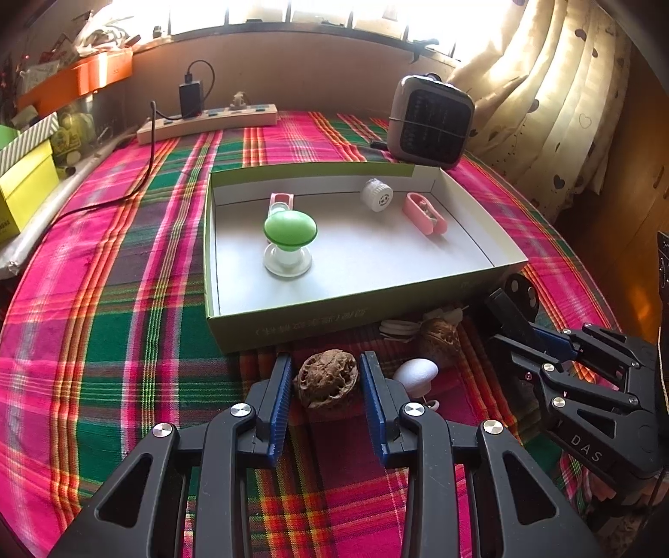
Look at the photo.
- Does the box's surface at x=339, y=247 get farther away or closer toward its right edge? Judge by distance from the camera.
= farther away
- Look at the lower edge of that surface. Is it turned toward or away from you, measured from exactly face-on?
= toward me
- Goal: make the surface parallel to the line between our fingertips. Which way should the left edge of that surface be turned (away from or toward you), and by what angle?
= turn it away from me by 7 degrees
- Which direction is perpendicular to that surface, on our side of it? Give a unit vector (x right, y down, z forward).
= [0.16, -0.64, -0.75]
